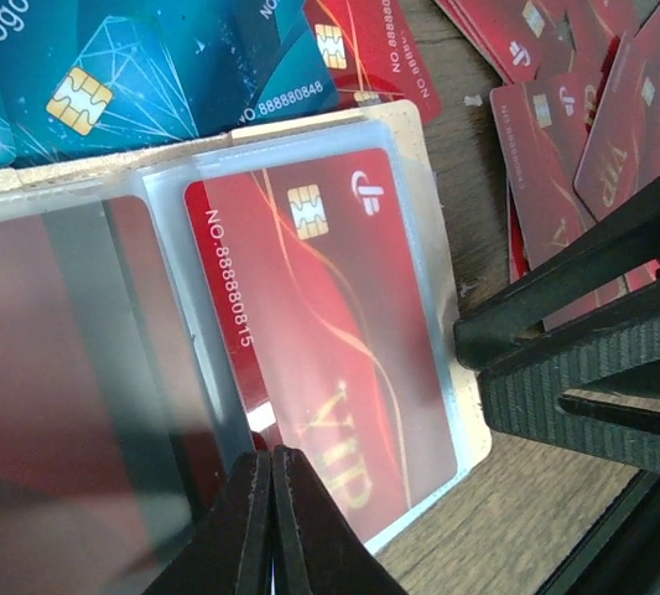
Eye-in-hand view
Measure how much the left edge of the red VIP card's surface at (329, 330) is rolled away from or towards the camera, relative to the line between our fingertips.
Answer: Towards the camera by 33 degrees.
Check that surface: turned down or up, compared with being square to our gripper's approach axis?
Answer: Up.
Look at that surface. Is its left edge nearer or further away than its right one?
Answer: Nearer.
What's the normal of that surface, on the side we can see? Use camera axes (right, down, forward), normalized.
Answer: (0.64, -0.03, -0.76)
